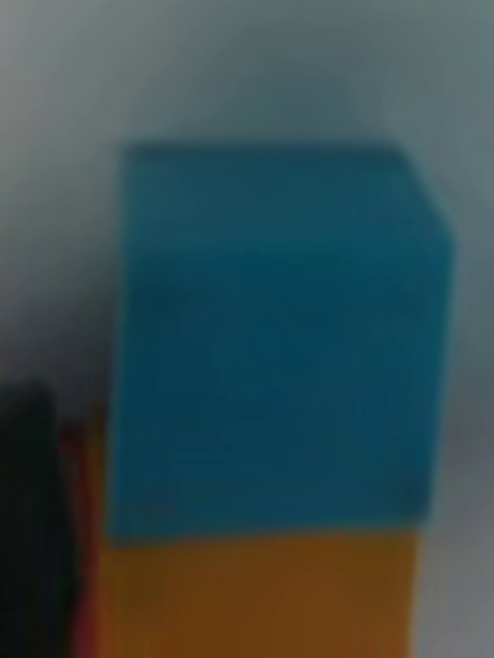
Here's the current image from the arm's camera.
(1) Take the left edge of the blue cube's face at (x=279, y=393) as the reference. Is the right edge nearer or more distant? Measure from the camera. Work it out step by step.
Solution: Normal (right, down, forward): x=0.16, y=0.31, z=-0.94
Result: More distant
